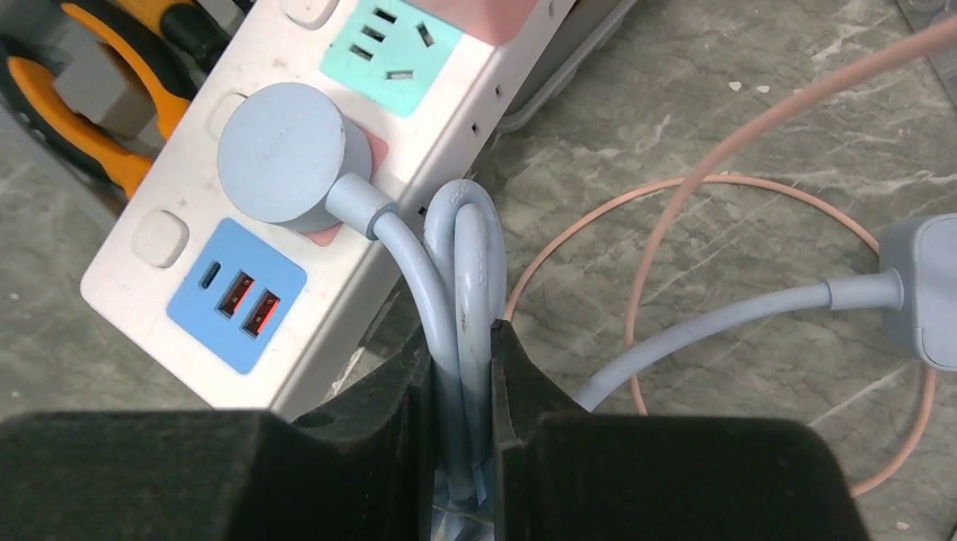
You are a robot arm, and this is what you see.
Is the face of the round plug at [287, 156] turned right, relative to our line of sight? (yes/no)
No.
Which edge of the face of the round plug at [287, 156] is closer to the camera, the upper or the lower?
Lower.
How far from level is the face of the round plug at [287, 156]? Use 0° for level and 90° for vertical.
5 degrees.
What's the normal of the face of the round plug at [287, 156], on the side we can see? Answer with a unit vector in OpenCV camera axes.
[-0.17, -0.08, -0.98]
